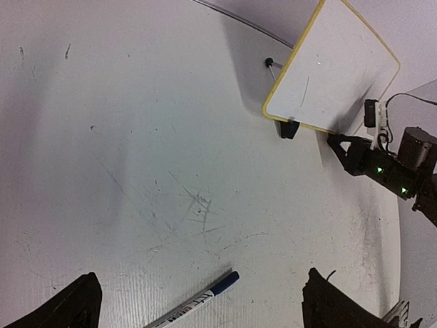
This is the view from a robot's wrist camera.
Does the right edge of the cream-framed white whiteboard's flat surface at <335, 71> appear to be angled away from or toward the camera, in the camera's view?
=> away
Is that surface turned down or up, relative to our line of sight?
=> down
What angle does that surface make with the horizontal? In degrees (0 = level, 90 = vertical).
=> 61°
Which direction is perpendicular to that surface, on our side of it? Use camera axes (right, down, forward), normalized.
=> (0.34, 0.72, -0.61)
